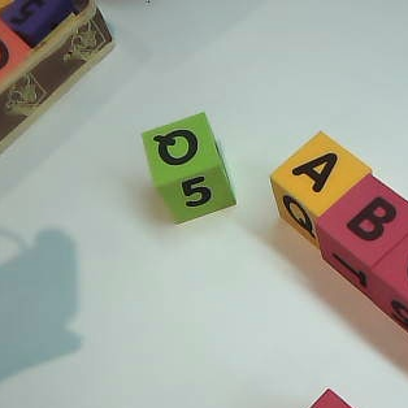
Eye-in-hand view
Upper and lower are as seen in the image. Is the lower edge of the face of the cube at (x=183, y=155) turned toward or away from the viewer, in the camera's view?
toward the viewer
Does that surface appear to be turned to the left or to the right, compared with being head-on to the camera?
to the left
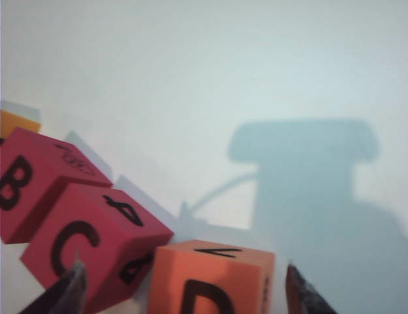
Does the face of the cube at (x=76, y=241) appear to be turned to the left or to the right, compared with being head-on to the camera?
to the left
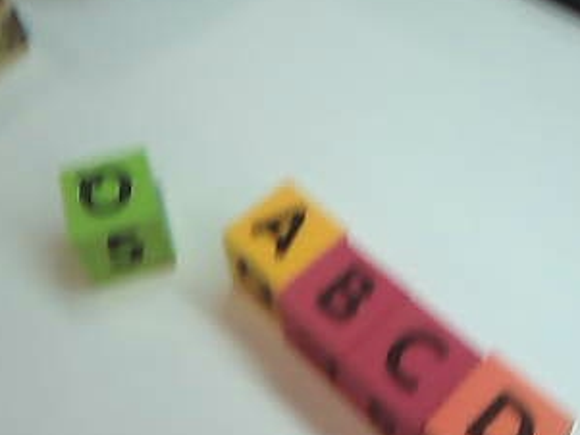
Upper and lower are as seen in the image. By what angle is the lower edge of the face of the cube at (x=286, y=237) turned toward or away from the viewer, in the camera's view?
toward the viewer by 33°
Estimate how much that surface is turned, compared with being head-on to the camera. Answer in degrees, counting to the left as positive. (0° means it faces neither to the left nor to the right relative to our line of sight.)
8
